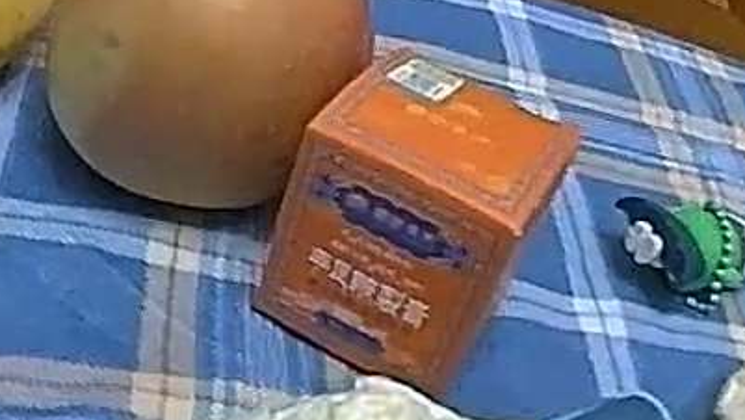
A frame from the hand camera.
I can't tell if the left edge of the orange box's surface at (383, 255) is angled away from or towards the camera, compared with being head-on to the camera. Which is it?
away from the camera
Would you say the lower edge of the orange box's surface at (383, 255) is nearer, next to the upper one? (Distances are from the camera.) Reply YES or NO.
NO
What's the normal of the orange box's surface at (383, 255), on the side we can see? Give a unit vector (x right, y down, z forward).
x=-0.38, y=0.44, z=-0.81
